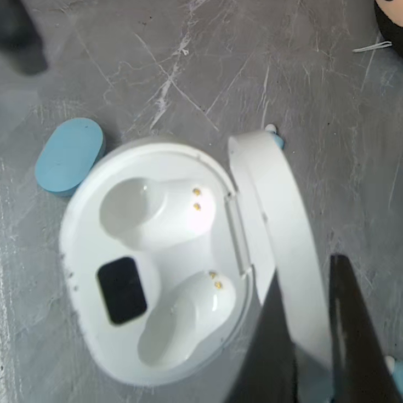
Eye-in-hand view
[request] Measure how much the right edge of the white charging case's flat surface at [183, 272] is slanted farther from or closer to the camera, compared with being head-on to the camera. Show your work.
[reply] Normal (right, down, forward): (0.14, 0.31, -0.94)
Result: farther from the camera by 8°
